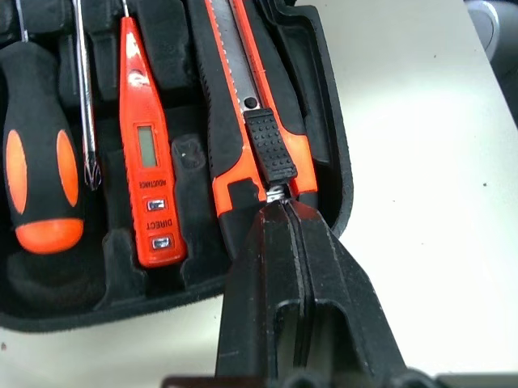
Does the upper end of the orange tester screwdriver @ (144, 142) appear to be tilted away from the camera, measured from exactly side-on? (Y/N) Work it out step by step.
Ends: upper (125, 0); lower (162, 265)
Axis, lower to upper (right, down, forward): x=-0.21, y=-0.95, z=0.23
Result: Y
